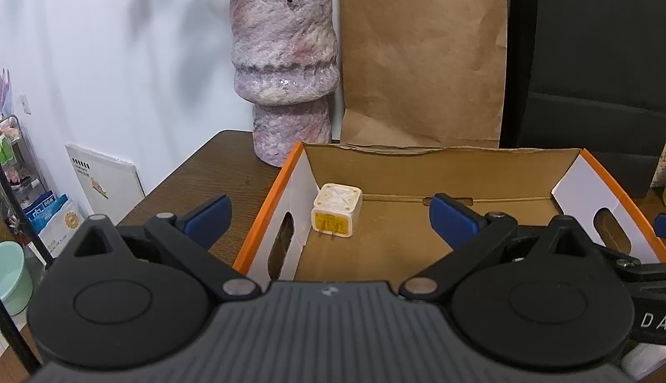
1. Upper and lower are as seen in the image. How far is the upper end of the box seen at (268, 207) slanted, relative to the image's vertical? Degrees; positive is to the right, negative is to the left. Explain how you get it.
Ends: upper (300, 143); lower (238, 272)
Result: 26
